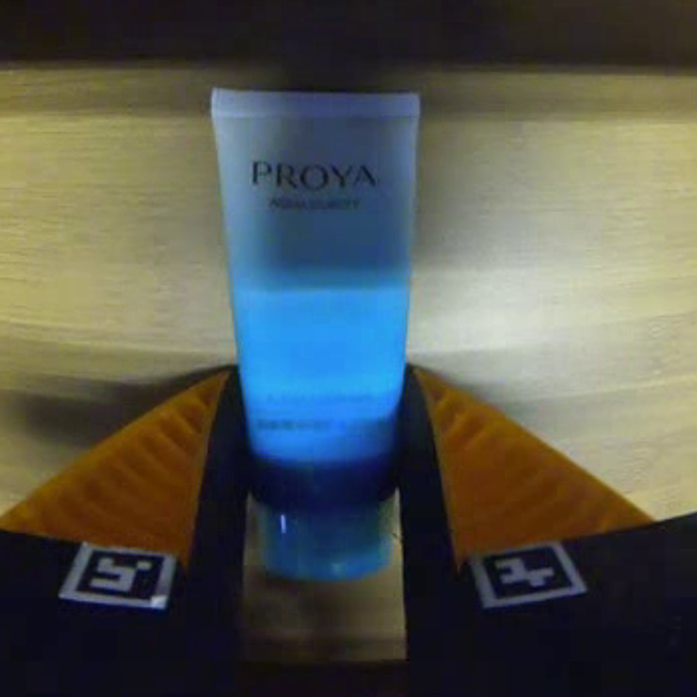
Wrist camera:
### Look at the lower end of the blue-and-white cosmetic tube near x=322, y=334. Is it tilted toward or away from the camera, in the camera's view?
Away

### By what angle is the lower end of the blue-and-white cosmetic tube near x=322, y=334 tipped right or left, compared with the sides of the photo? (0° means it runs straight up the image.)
3 degrees right

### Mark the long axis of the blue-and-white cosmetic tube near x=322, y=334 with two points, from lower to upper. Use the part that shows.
x=334, y=578 and x=312, y=86

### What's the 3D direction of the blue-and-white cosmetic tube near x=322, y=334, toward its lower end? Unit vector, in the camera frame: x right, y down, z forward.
x=0.02, y=0.89, z=0.45

